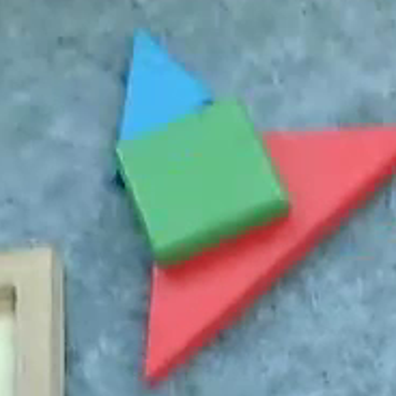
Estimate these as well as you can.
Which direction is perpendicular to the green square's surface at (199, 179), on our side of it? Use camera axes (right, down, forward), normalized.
(-0.24, -0.46, -0.85)
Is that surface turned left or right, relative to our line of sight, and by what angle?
Left by 16 degrees
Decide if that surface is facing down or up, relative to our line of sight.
Up
